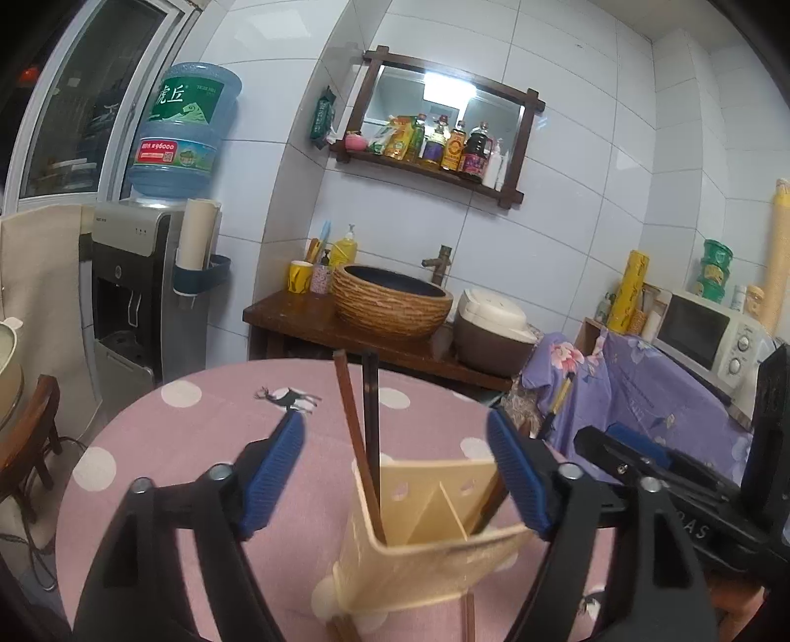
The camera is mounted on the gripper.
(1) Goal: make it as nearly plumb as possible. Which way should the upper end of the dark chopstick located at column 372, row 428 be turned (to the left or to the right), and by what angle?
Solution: Turn it to the right by 16 degrees
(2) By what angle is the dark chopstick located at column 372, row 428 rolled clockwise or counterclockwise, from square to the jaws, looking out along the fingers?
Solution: Counterclockwise by 1 degree
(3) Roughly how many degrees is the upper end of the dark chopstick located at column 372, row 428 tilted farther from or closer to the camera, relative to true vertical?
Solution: Farther from the camera by 3 degrees
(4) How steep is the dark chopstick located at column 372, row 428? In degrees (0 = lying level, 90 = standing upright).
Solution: 73 degrees
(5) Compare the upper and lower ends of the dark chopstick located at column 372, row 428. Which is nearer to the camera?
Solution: The upper end
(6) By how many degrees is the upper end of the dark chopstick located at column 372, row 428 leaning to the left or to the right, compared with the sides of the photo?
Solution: To the left by 3 degrees
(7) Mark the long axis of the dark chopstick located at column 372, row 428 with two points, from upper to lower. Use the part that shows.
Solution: column 369, row 350 and column 377, row 506
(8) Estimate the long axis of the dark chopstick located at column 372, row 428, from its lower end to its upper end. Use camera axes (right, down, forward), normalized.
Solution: x=-0.01, y=-0.98, z=-0.21
